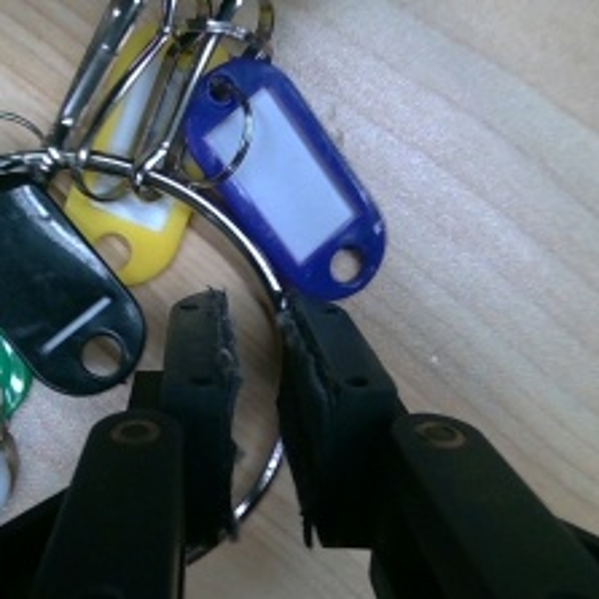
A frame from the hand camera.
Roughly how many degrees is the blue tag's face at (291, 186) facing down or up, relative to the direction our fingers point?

4° up

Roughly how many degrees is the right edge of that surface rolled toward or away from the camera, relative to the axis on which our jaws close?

8° away

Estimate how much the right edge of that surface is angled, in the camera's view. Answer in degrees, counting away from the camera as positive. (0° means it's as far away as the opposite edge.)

17

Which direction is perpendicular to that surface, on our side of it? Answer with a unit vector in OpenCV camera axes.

(0.30, 0.21, -0.93)

